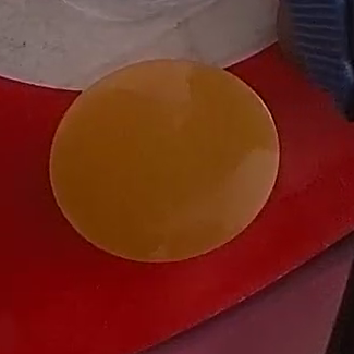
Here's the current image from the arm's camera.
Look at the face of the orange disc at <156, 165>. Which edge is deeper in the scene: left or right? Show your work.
Normal (right, down, forward): (0.22, 0.27, -0.94)
Result: Right.
